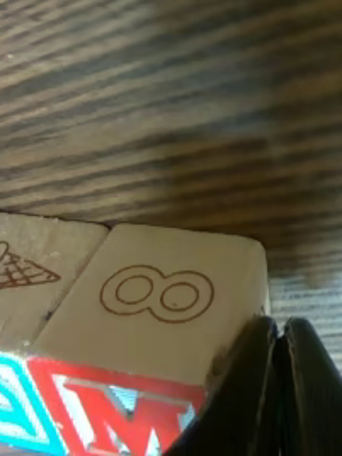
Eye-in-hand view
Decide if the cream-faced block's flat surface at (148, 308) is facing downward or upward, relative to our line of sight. up
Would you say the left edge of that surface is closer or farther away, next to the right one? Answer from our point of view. farther away
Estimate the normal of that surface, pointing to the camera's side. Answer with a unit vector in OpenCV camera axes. [-0.17, -0.72, -0.67]
